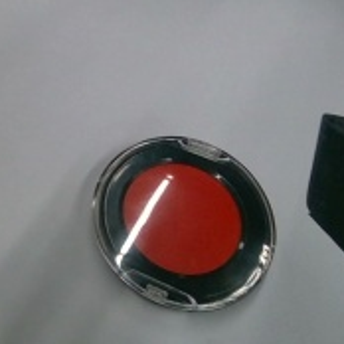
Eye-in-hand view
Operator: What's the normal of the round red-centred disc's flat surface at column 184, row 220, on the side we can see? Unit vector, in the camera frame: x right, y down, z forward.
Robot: x=0.21, y=-0.43, z=-0.88
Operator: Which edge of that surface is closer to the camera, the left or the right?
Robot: the left edge
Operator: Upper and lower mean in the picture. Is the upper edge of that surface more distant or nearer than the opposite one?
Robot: more distant
